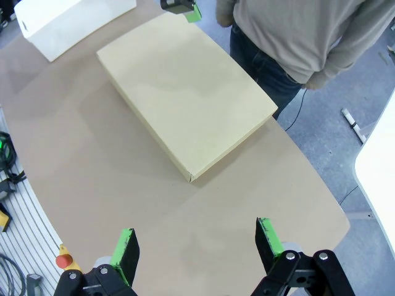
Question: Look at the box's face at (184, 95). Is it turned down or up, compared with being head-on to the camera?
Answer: up

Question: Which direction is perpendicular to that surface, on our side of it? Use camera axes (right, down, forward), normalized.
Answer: (0.06, -0.23, -0.97)

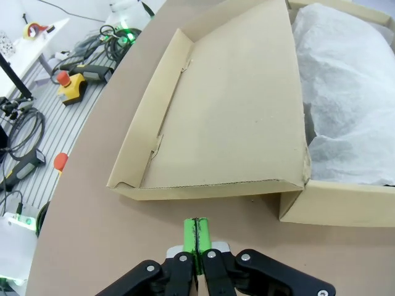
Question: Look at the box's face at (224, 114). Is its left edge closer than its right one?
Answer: no

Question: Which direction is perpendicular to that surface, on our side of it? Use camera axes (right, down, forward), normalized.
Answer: (-0.70, -0.45, -0.55)

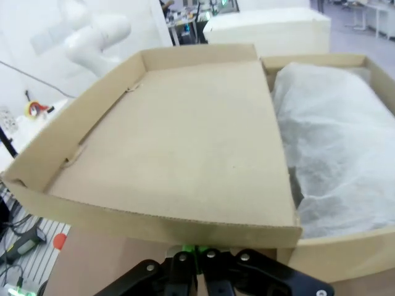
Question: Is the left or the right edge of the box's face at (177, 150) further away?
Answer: left

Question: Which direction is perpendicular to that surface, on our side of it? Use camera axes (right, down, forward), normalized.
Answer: (-0.13, -0.78, -0.61)

